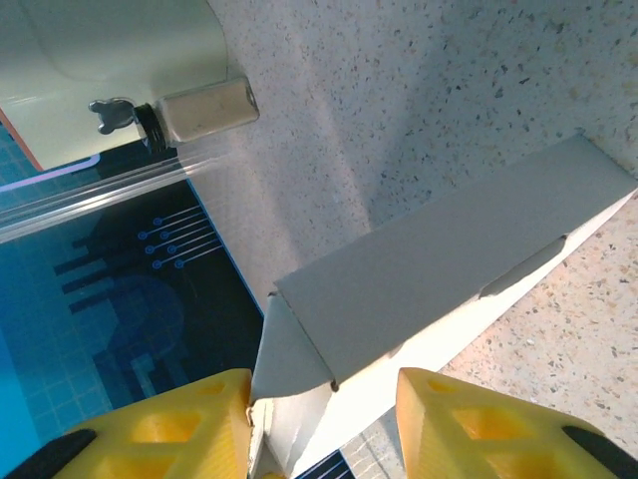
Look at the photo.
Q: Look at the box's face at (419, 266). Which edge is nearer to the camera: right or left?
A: The left edge.
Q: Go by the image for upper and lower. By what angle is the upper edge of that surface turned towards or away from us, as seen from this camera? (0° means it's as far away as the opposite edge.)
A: 33° away from us.
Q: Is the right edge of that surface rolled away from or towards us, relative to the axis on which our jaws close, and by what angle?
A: 7° away from us.
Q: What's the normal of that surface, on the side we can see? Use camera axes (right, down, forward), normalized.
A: (0.11, -0.57, -0.81)
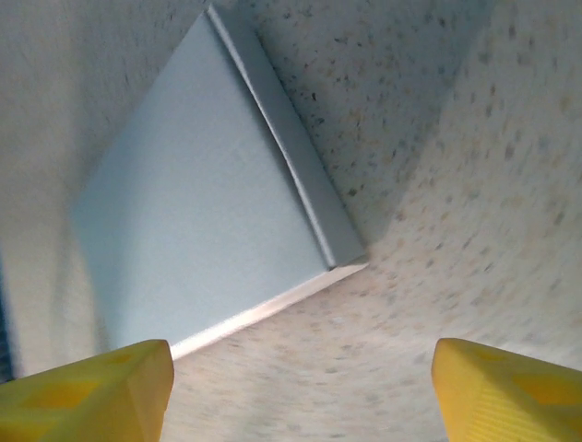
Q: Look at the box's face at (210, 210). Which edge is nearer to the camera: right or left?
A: The right edge.
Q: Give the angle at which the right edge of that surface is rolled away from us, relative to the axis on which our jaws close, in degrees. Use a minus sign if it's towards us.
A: -35
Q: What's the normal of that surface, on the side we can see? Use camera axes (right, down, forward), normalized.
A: (-0.60, 0.11, -0.79)
